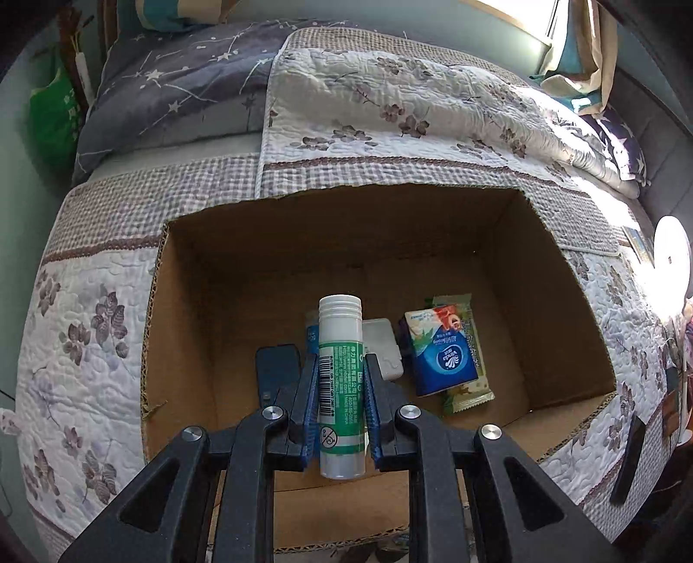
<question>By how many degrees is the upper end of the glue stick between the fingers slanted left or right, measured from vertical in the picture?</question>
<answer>1° left</answer>
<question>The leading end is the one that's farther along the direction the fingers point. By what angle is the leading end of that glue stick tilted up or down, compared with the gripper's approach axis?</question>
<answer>57° up</answer>
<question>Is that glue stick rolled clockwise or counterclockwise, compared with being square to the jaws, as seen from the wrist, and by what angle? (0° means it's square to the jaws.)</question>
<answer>1° counterclockwise</answer>
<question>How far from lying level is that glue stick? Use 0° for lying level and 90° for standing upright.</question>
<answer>10°</answer>
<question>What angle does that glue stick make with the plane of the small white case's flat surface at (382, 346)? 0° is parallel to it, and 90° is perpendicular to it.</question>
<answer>12°</answer>
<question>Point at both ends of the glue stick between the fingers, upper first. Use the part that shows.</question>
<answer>(339, 294) and (342, 480)</answer>
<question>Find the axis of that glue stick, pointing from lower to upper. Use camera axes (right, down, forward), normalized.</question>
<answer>x=-0.03, y=-0.94, z=0.34</answer>
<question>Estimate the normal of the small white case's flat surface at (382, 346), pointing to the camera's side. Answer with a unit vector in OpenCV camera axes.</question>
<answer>x=0.30, y=-0.52, z=-0.80</answer>
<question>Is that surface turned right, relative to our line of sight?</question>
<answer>yes</answer>
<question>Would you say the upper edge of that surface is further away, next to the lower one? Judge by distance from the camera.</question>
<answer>yes</answer>
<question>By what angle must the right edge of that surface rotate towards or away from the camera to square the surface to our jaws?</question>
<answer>turn it 15° towards the camera</answer>
